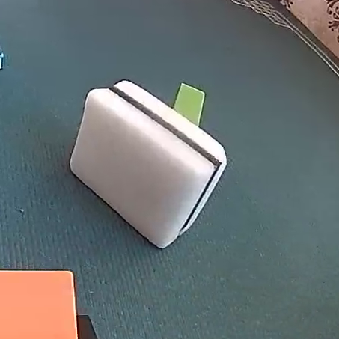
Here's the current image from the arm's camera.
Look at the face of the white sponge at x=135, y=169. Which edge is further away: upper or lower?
Lower
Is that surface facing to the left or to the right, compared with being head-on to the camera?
Left
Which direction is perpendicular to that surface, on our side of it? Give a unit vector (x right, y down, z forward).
[-0.53, 0.38, -0.76]
